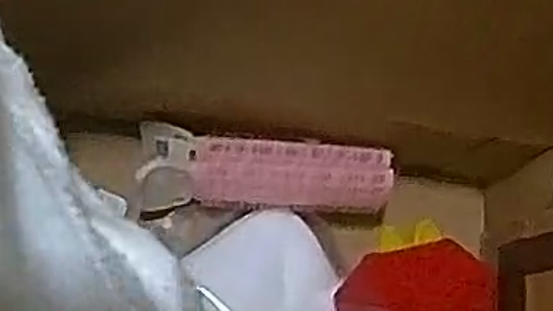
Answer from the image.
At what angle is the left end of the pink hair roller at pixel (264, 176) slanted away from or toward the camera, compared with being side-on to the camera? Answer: Toward the camera by 1 degree.
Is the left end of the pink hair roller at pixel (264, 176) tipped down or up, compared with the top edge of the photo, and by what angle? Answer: Up by 4 degrees.
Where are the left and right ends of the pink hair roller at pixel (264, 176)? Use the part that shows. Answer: (132, 166) and (395, 186)
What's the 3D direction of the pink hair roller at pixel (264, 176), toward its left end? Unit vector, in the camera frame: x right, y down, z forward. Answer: [-1.00, -0.07, -0.03]
